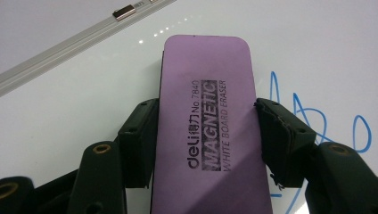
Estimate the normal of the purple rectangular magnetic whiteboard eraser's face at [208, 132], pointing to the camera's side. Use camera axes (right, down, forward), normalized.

(0.04, -0.38, -0.92)

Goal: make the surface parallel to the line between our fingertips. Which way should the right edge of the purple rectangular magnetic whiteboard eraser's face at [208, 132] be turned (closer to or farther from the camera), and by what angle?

turn it closer to the camera by 2°

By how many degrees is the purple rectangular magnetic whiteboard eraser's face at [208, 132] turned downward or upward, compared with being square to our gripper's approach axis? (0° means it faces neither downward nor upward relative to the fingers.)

upward by 40°

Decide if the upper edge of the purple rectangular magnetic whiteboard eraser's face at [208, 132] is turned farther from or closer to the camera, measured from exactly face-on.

farther from the camera

